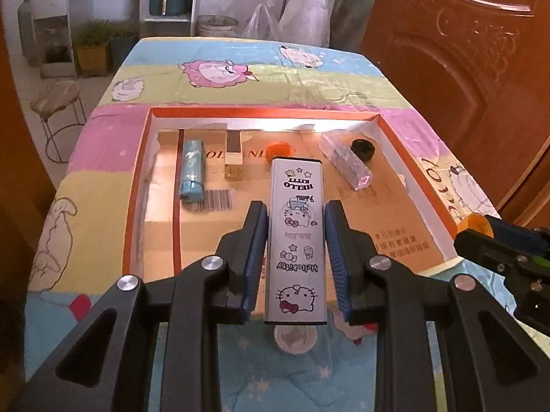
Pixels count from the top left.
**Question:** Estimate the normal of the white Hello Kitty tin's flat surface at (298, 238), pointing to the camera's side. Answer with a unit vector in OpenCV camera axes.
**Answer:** [0.08, -0.41, -0.91]

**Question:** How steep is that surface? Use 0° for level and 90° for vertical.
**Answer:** 14 degrees

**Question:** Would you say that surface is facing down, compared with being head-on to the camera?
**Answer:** nope

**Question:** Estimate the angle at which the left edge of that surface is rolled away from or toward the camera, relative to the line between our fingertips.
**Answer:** 8 degrees toward

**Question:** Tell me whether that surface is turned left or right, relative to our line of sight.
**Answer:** right

